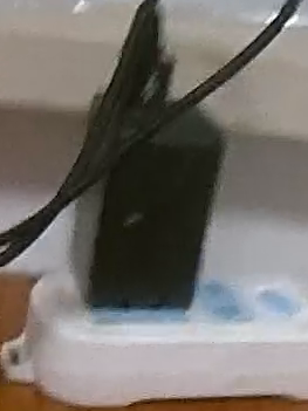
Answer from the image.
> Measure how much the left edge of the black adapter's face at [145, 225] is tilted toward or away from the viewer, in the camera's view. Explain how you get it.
Normal (right, down, forward): (0.20, 0.41, -0.89)
Result: toward by 12 degrees
